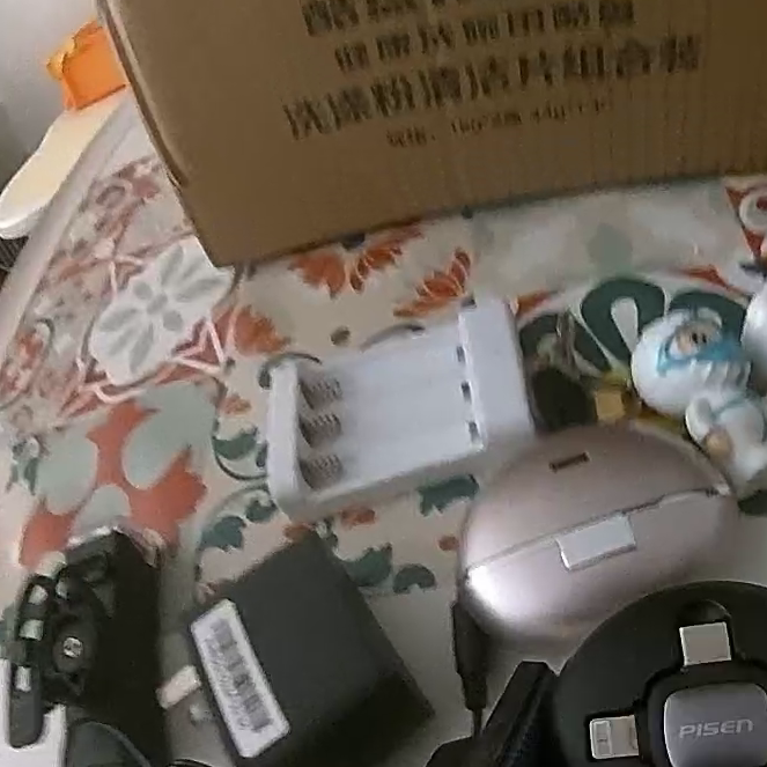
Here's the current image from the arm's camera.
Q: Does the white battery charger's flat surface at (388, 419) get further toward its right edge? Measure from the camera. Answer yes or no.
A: No.
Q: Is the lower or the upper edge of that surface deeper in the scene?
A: The upper edge.
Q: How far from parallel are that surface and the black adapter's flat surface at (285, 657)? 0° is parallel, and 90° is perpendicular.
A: 12°.
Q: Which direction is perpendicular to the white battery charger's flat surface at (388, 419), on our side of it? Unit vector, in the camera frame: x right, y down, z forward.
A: (-0.29, -0.58, -0.76)
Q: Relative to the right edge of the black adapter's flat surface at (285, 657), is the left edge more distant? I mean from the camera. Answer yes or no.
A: Yes.
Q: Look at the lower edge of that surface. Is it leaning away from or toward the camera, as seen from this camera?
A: Toward the camera.
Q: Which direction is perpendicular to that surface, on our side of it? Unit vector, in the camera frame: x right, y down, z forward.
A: (-0.26, -0.73, -0.63)
